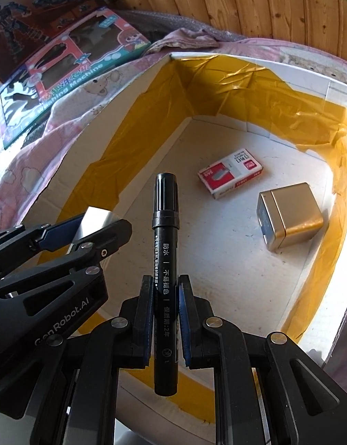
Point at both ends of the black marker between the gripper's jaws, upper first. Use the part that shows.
(165,173) and (165,395)

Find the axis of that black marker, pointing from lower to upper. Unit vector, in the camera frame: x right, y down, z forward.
x=-0.02, y=-0.96, z=0.28

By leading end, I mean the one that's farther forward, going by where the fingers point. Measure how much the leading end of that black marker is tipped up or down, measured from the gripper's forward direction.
60 deg up

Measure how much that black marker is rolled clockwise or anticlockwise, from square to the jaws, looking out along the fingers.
0 deg

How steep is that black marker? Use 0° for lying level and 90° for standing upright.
7 deg

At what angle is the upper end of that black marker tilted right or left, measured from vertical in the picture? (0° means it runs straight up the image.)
0 deg

